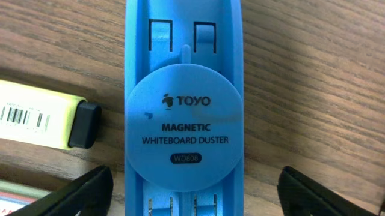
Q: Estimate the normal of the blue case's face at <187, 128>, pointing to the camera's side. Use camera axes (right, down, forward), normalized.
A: x=0.11, y=-0.01, z=-0.99
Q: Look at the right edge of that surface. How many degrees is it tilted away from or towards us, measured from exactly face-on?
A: Away from us by 5°.
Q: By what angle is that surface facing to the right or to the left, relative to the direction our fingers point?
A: To the right by 7°.
